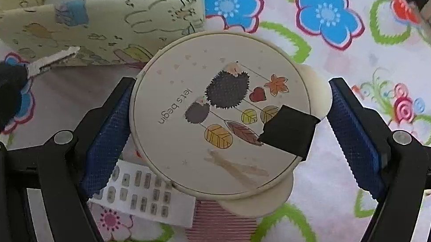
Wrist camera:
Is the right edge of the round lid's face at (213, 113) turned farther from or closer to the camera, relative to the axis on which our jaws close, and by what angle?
0 degrees.

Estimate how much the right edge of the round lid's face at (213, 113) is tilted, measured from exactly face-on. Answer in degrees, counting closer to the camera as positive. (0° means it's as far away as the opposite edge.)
4

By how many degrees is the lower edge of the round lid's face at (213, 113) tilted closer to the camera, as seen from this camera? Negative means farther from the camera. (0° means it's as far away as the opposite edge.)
19

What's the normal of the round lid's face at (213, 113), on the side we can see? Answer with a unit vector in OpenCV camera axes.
[-0.05, -0.30, -0.95]

